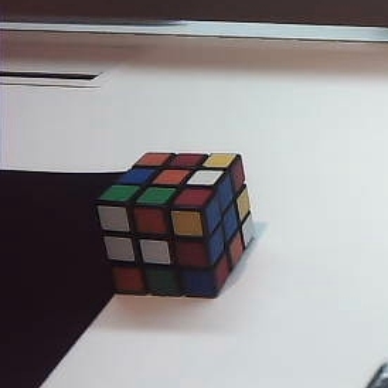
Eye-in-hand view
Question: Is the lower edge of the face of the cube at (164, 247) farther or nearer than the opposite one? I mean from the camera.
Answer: farther

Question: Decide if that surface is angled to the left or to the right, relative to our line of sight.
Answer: left

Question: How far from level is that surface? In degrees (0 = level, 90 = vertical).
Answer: 88 degrees

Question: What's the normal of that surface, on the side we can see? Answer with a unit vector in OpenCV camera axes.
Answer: [-0.38, 0.50, -0.78]

